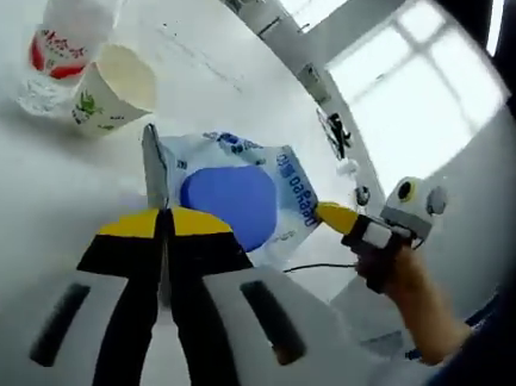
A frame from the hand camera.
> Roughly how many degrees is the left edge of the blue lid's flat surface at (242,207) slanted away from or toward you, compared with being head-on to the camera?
46 degrees toward me
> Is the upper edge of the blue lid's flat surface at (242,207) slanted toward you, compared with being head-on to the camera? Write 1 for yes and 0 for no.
0
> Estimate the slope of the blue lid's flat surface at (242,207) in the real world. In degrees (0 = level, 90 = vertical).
12 degrees
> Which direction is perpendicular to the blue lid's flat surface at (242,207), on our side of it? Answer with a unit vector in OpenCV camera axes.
(0.73, -0.27, -0.63)
